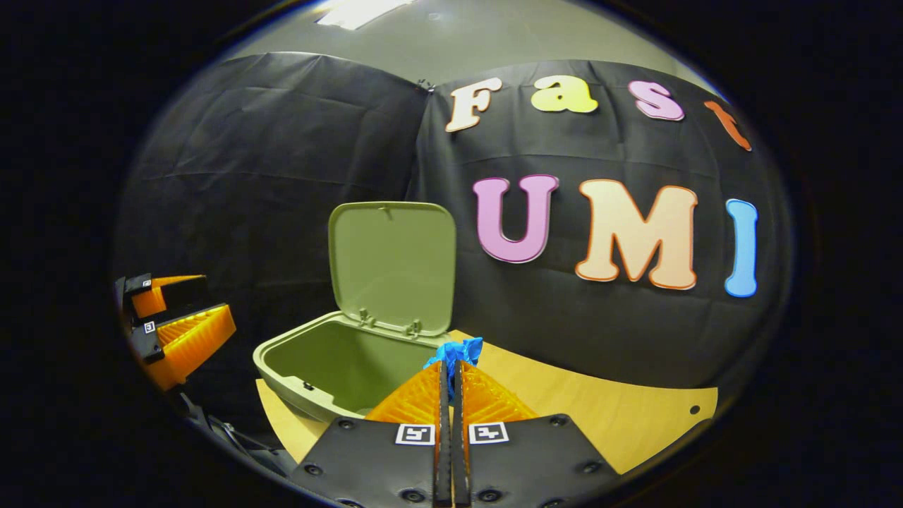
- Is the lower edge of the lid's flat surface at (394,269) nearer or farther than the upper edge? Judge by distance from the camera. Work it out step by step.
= Normal (right, down, forward): [-0.26, 0.16, -0.95]
Result: Farther
